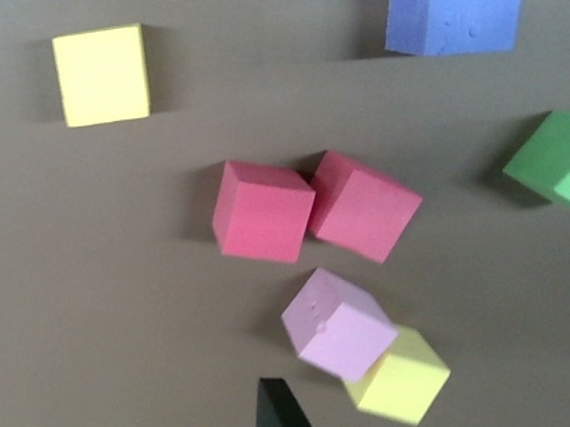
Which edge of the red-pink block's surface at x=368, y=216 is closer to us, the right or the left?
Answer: left
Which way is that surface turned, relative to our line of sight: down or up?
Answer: down
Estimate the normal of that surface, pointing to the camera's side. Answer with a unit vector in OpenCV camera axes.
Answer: x=0.24, y=0.34, z=-0.91
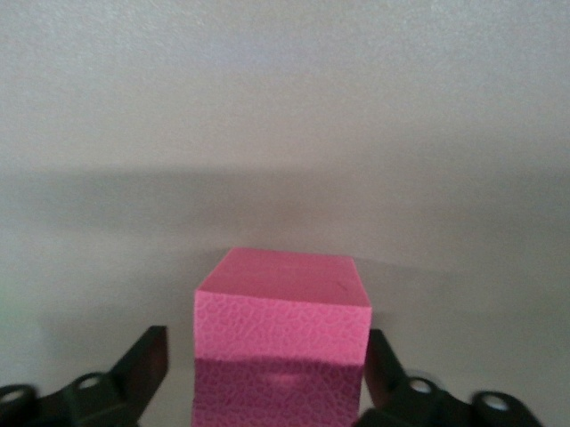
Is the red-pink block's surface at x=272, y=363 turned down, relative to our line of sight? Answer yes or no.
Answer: yes
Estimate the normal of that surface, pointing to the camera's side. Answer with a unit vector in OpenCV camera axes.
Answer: x=-0.09, y=0.20, z=-0.98
